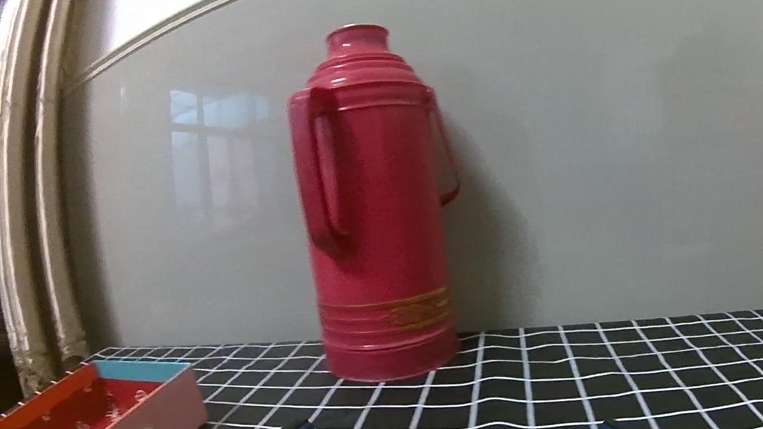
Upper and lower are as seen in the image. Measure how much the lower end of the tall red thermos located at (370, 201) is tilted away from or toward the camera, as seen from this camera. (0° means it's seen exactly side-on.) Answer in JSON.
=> {"direction": "away", "degrees": 1}
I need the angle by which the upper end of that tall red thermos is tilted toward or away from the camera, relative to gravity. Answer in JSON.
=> {"direction": "none", "degrees": 0}
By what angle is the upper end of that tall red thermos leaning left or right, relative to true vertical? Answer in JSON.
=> {"direction": "right", "degrees": 2}
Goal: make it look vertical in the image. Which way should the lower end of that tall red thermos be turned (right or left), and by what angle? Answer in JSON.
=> {"turn": "left", "degrees": 5}
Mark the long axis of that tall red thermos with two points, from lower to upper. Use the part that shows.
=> (391, 381) and (360, 23)
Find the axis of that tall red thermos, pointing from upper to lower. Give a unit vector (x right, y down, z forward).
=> (0.10, 0.99, 0.05)
